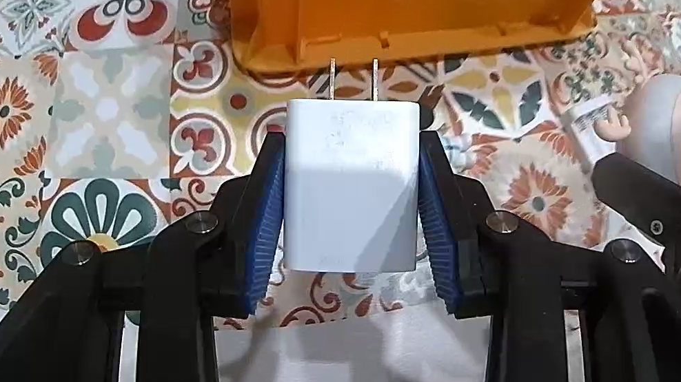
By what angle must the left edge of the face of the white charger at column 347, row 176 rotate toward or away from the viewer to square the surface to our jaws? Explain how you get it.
Normal (right, down, forward): x=0.03, y=-0.01, z=-1.00
Line between the fingertips: x=1.00, y=0.01, z=-0.01
Result: turn it away from the viewer by 2°
